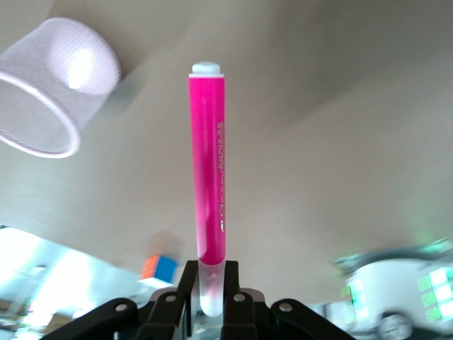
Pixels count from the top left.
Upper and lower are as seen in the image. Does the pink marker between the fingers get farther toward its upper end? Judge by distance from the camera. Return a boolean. False
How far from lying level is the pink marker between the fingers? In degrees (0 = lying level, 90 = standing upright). 31°
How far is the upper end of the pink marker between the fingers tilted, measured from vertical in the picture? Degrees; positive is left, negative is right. 2
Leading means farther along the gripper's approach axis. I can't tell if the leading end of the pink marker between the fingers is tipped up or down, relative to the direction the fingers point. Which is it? Down
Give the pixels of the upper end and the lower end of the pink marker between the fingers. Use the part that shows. (205, 62) and (213, 316)
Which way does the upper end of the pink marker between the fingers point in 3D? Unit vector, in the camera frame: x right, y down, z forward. (0.00, -0.93, -0.37)
